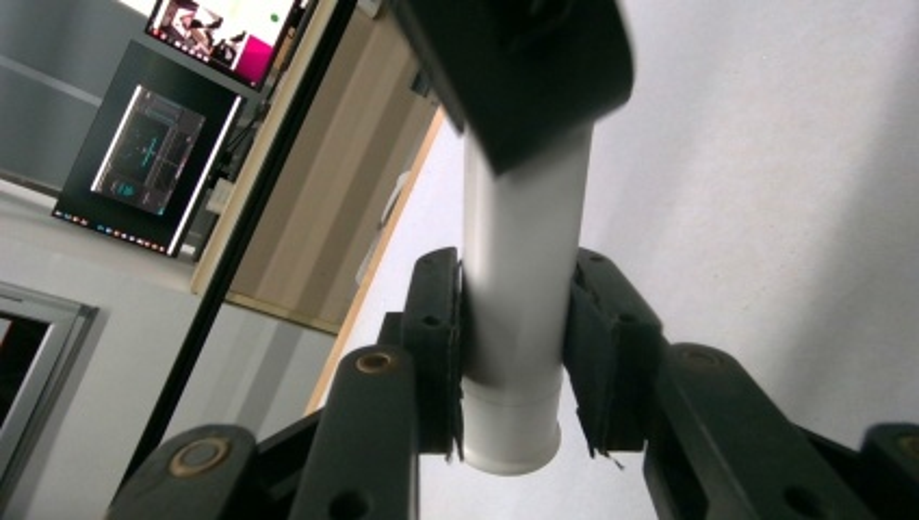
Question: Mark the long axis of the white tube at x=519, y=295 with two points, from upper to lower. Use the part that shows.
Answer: x=534, y=125 and x=502, y=473

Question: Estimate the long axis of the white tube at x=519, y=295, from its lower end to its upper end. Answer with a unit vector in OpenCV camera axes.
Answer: (0.04, -0.94, -0.33)

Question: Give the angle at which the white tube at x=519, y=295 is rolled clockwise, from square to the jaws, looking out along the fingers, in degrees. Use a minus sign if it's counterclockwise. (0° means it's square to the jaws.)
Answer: 2

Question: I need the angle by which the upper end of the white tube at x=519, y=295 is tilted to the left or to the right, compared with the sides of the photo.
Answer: To the right by 5°

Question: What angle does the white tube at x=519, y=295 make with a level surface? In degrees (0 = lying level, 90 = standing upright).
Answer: 27°

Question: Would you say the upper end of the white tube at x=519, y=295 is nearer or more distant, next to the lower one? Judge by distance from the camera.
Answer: Nearer

